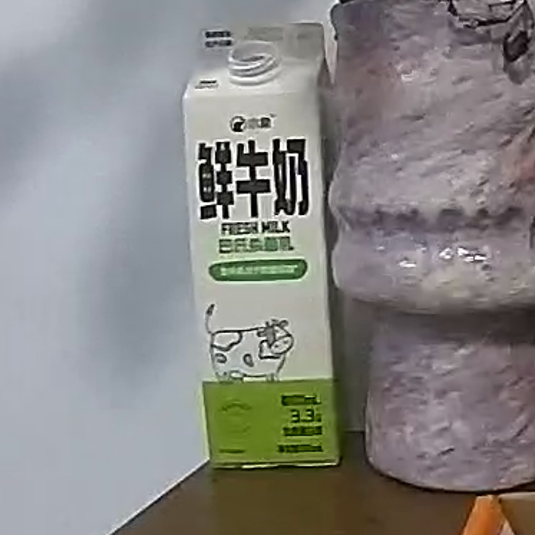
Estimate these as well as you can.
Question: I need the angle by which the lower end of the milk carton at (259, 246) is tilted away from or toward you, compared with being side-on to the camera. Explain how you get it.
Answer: Ends: lower (275, 467); upper (252, 25)
Axis, upper to lower (right, down, forward): x=0.06, y=0.99, z=0.13
Result: Away from me by 6°.

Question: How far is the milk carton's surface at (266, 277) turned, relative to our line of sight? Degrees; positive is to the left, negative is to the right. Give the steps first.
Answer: Normal (right, down, forward): x=-0.20, y=0.15, z=-0.97
Result: 11

